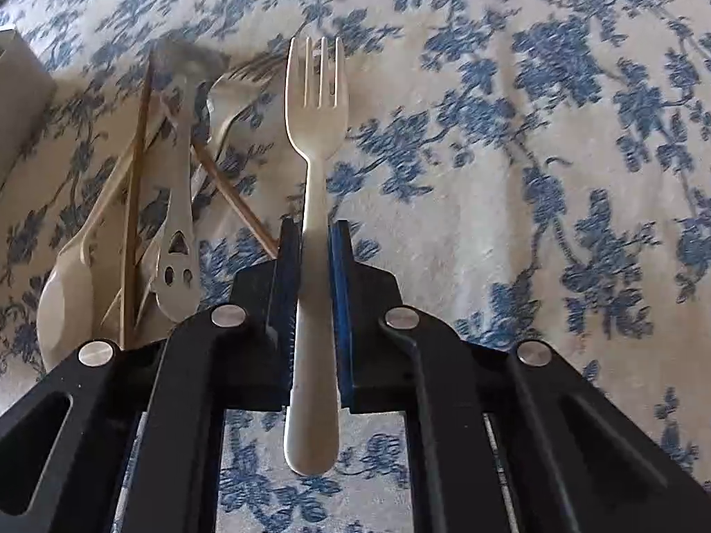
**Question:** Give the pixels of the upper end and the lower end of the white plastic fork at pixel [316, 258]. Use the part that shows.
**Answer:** [317, 37] and [314, 475]

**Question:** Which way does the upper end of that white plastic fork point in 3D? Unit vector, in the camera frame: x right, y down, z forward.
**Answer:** [-0.06, -0.85, 0.52]

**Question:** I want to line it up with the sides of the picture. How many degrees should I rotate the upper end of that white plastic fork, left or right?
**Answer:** 0 degrees

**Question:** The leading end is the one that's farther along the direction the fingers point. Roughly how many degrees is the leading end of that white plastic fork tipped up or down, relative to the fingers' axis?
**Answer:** 25 degrees up

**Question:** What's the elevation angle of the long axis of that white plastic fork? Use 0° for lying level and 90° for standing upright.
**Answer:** 11 degrees

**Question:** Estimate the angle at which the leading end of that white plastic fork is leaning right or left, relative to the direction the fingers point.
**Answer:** 1 degree right

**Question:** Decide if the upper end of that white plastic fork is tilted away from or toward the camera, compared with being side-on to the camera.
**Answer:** Away from the camera

